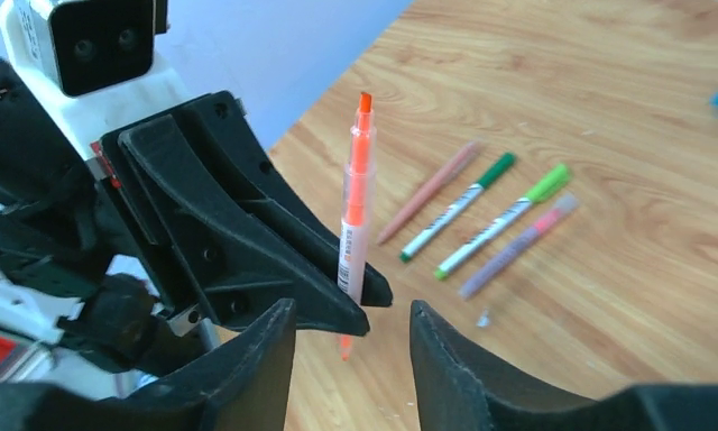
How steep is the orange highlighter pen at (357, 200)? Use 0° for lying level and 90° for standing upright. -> 51°
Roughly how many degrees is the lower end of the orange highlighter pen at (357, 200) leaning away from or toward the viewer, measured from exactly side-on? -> away from the viewer by 37°
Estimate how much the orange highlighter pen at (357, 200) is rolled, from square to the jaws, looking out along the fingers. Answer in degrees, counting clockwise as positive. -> 4
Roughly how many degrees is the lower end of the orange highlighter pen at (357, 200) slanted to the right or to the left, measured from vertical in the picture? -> to the left by 6°
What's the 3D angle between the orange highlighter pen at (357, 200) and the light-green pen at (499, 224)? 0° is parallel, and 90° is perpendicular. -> 52°
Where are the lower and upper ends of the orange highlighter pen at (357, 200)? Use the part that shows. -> (347, 302) and (368, 92)
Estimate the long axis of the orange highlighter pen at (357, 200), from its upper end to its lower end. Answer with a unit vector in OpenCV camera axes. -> (-0.08, 0.80, 0.59)
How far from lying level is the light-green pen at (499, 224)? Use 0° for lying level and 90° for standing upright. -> 1°
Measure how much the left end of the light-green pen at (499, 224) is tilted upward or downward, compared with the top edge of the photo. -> downward by 39°
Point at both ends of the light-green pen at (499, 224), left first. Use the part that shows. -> (435, 275) and (569, 168)
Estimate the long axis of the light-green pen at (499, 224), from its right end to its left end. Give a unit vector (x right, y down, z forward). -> (-0.77, 0.64, 0.06)
